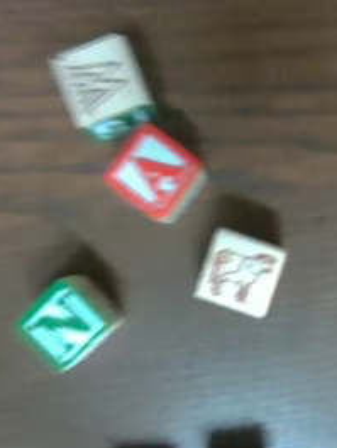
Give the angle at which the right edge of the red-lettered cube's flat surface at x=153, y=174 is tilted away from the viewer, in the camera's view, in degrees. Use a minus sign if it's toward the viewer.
-9
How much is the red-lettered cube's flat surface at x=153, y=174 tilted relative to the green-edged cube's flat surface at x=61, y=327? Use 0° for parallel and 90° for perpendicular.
2°.
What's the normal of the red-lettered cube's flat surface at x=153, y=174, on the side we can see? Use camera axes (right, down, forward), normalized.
[-0.14, -0.02, -0.99]
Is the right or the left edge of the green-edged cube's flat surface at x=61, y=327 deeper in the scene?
Left.
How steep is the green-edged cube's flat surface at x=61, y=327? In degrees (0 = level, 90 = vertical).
2°.
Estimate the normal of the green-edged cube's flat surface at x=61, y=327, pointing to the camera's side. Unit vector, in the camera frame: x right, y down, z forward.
[-0.10, -0.04, -0.99]
